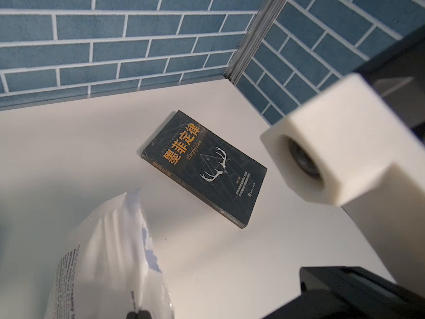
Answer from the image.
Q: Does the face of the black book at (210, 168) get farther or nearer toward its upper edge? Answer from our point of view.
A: Farther
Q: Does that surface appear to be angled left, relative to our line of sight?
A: No
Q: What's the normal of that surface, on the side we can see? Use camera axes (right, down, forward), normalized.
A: x=0.45, y=-0.59, z=-0.68
